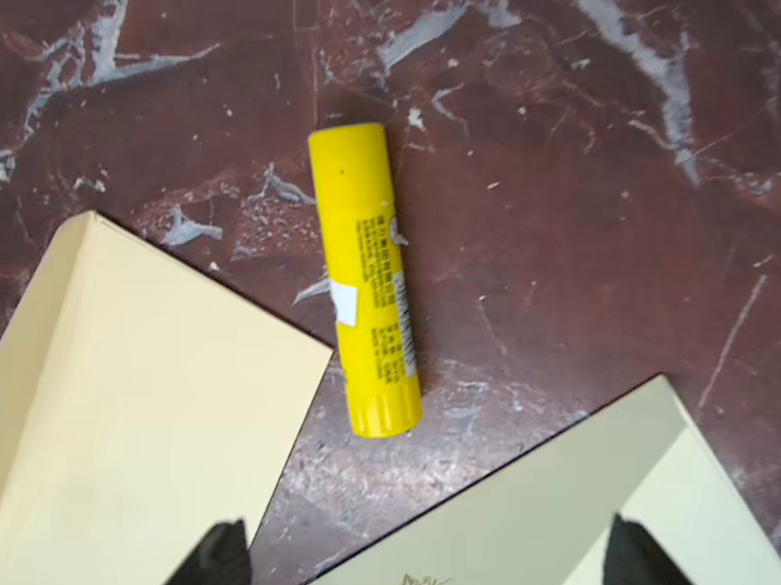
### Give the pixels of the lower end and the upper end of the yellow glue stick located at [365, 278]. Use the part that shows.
[387, 436] and [344, 125]

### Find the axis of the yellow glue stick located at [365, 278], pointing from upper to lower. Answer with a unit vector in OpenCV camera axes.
[0.15, 0.97, 0.18]

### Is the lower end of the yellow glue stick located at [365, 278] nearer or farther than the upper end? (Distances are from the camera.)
Farther

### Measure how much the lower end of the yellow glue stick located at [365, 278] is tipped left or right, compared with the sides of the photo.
Right by 8°

